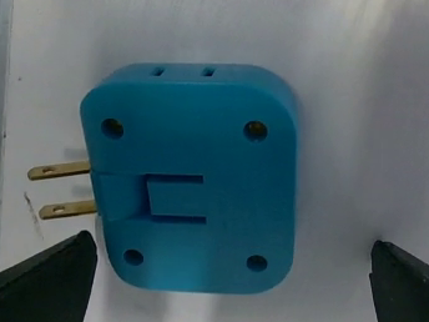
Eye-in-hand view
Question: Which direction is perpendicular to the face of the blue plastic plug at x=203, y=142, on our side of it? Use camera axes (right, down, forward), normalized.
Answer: (-0.16, 0.46, -0.87)

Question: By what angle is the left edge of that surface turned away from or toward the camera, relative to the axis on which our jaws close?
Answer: Away by 5°

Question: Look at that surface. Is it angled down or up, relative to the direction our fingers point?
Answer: Up

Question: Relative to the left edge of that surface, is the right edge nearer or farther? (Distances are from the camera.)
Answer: Nearer

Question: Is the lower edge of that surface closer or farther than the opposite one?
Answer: Farther

